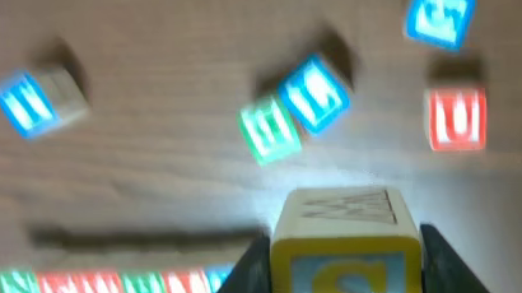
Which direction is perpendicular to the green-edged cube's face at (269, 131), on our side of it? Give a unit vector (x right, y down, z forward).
x=-0.27, y=0.29, z=-0.92
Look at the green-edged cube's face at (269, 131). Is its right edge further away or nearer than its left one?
Nearer.
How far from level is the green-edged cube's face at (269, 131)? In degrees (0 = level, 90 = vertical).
1°.
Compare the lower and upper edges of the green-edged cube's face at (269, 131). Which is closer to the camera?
Upper.
